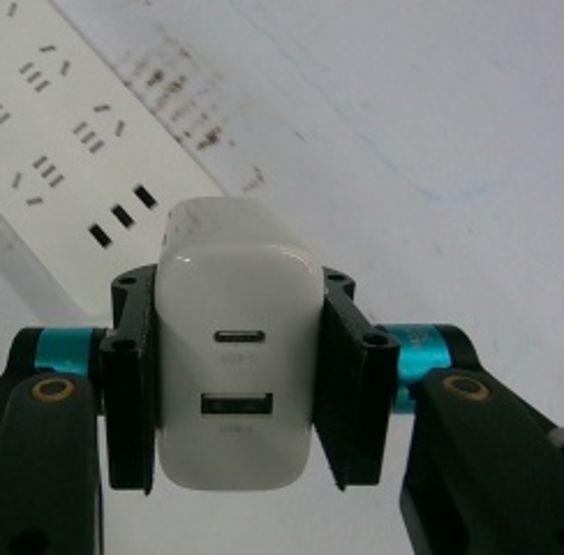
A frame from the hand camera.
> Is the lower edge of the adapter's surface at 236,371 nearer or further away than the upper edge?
further away
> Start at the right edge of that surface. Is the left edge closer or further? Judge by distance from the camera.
closer
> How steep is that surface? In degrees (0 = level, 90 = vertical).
24°
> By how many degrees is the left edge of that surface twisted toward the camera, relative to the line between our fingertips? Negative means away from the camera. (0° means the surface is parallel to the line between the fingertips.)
0
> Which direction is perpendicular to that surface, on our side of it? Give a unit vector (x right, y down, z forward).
[0.21, 0.30, -0.93]
